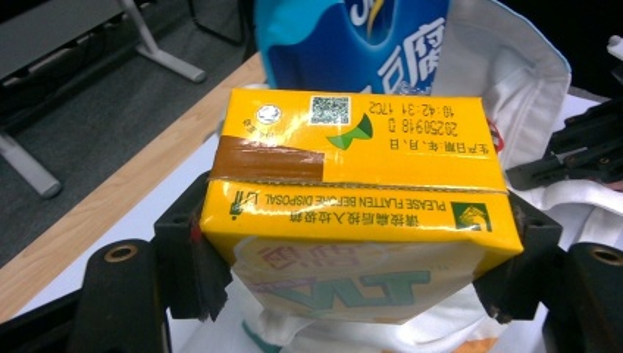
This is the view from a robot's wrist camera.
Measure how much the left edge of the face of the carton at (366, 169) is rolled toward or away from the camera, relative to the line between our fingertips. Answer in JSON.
{"direction": "away", "degrees": 1}
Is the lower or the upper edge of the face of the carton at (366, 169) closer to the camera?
Lower.
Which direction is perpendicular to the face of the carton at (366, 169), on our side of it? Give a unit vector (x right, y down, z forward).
[-0.02, -0.46, -0.89]
